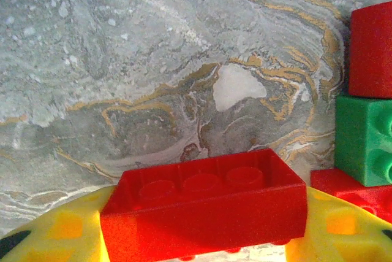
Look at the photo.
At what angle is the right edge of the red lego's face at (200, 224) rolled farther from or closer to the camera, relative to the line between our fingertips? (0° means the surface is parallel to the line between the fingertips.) 4° farther
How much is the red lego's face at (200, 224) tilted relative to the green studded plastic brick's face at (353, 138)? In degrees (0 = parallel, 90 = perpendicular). 90°
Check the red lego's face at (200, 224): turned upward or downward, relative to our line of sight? down
